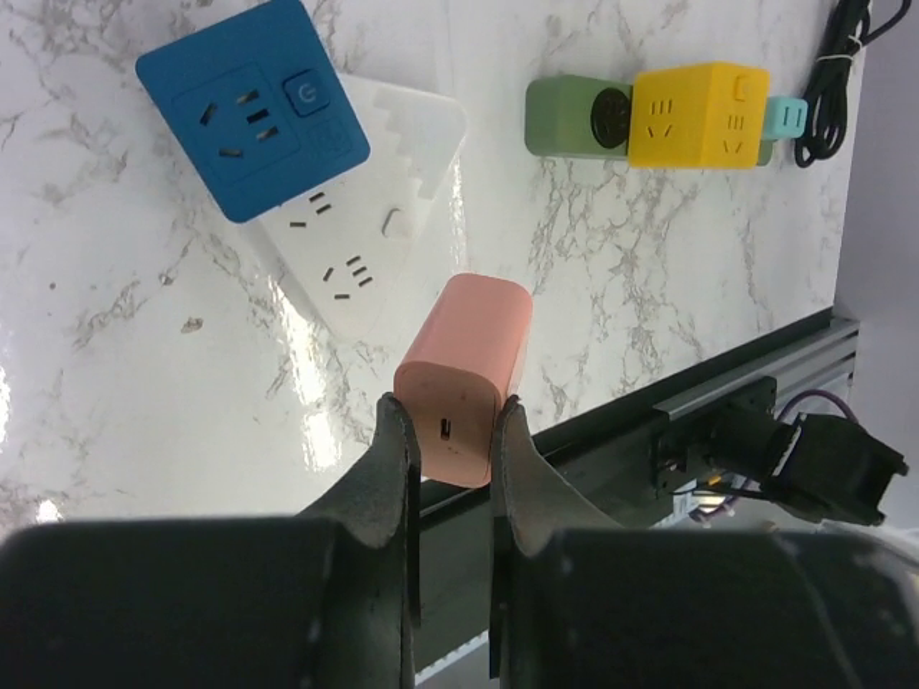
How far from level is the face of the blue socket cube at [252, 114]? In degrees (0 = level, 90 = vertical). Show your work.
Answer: Normal (right, down, forward): (0.39, 0.32, -0.86)
Up: (0.55, 0.22, -0.81)
Result: 11 deg.
